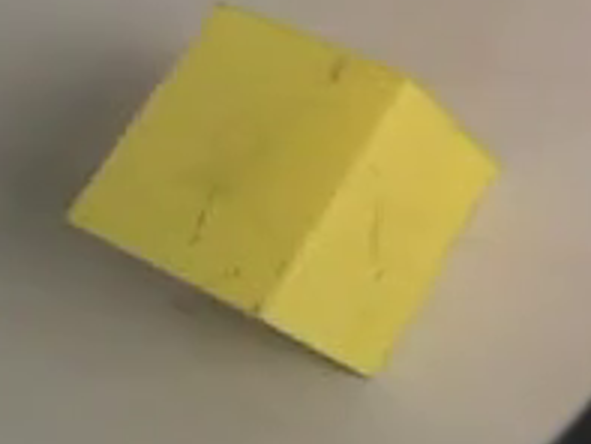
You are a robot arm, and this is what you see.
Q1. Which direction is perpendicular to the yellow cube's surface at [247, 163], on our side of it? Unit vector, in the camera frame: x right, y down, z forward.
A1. x=-0.45, y=-0.33, z=-0.83

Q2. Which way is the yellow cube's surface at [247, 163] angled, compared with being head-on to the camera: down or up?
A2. up

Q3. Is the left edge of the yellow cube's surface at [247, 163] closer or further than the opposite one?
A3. further

